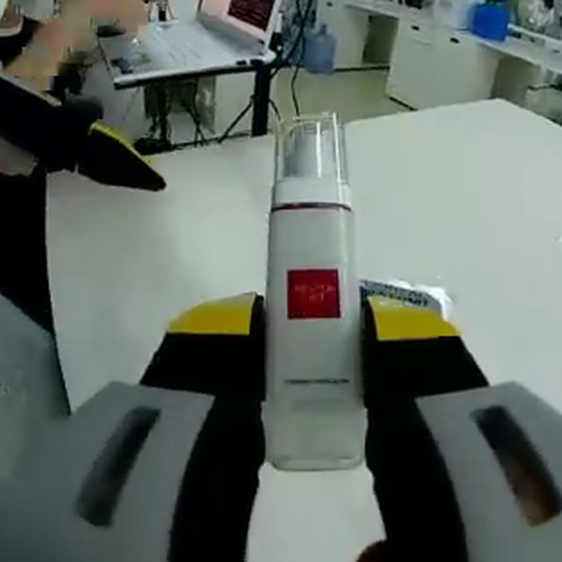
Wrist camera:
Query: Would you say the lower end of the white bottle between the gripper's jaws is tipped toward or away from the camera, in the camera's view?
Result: toward
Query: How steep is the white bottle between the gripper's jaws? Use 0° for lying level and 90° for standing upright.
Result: 25°
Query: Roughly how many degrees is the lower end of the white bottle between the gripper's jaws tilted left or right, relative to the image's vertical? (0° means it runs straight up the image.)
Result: right by 2°
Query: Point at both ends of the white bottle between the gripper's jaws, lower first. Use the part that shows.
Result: (317, 469) and (307, 115)
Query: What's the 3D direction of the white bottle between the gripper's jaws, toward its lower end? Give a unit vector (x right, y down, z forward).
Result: [-0.02, 0.95, -0.31]
